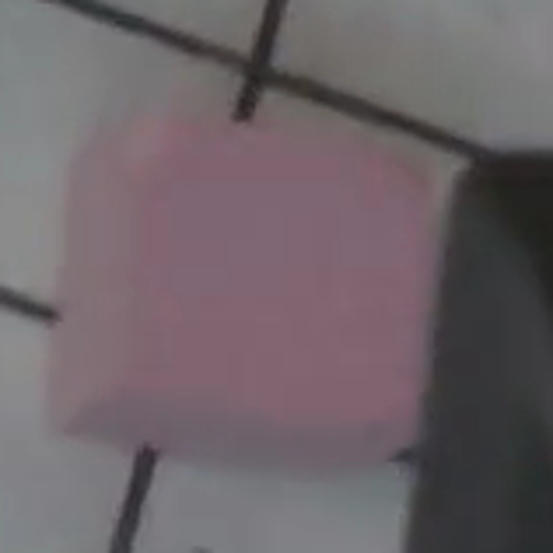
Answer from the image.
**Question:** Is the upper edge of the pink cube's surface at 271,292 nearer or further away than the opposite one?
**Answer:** further away

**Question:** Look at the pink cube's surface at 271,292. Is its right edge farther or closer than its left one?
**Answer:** farther

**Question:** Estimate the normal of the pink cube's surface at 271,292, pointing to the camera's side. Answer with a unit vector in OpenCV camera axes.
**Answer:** (0.27, -0.17, -0.95)

